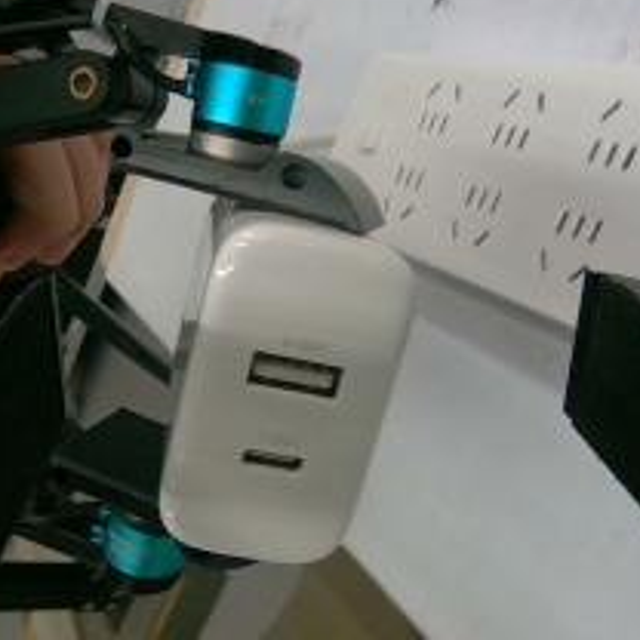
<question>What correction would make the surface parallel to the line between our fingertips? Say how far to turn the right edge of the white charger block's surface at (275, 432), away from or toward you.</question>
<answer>Turn it away from me by 3°</answer>
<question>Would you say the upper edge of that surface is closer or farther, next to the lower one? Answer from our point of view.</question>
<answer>Closer</answer>
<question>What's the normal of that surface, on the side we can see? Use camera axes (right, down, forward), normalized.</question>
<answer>[0.07, 0.32, -0.94]</answer>
